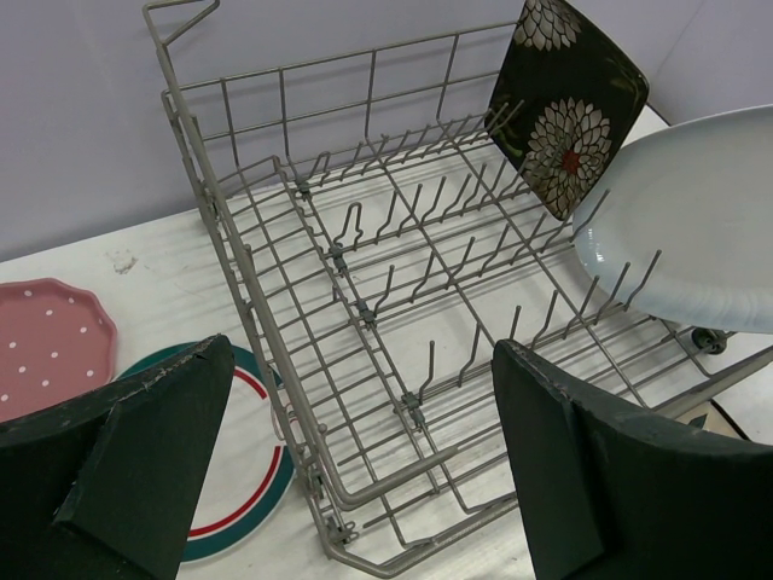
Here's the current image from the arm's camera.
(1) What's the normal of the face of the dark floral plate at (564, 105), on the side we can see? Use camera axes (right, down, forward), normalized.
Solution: x=-0.91, y=0.31, z=-0.30
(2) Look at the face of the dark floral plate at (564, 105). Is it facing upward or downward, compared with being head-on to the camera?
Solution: Down
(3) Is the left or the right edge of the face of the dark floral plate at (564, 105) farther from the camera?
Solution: Left
